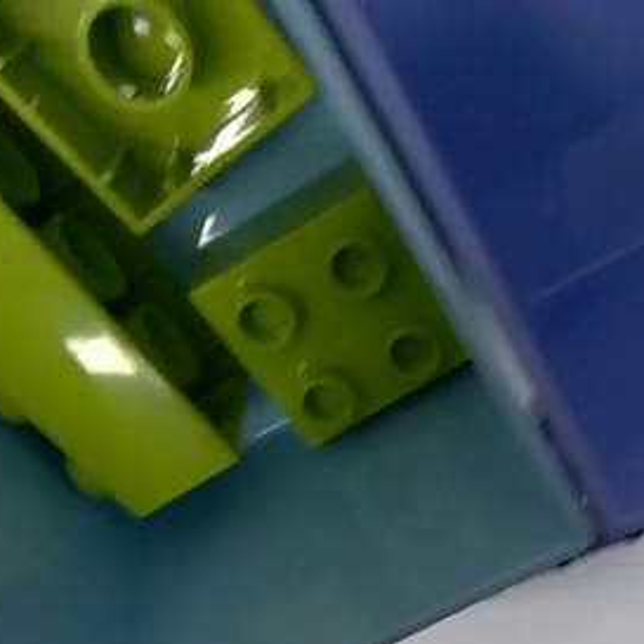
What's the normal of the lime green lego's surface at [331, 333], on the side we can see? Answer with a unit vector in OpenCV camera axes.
[0.00, 0.39, -0.92]
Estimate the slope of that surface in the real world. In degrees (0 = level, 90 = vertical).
1°.
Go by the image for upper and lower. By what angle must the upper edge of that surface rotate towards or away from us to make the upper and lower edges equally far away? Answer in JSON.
{"turn": "away", "degrees": 24}
